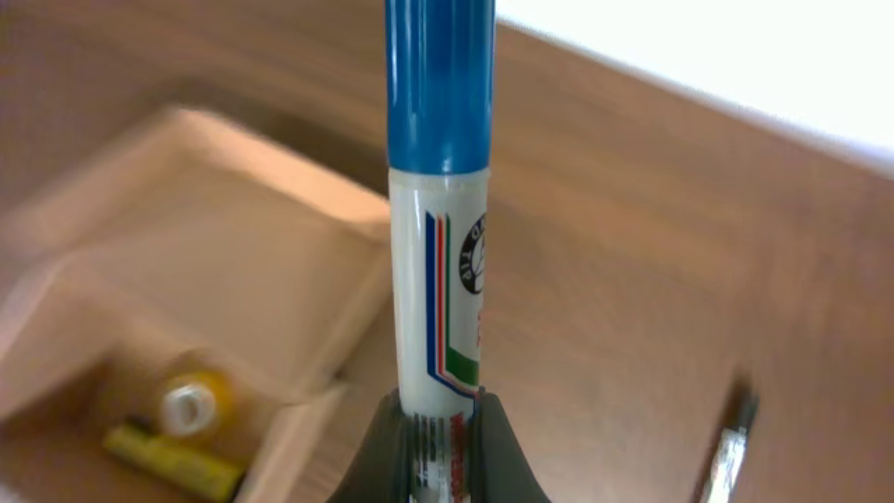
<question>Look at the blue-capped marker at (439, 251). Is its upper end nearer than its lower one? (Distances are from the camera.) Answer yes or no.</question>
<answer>yes</answer>
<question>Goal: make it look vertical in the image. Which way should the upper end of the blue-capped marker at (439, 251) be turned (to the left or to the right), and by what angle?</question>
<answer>0 degrees</answer>
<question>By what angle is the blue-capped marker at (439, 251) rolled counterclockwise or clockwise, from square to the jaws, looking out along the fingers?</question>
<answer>0 degrees</answer>
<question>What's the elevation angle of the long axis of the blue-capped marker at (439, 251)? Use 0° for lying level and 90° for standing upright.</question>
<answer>25 degrees</answer>
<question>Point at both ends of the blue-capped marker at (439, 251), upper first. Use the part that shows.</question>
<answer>(440, 0) and (439, 502)</answer>
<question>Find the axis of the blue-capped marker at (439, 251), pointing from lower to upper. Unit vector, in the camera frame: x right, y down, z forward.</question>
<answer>x=0.01, y=-0.96, z=-0.29</answer>
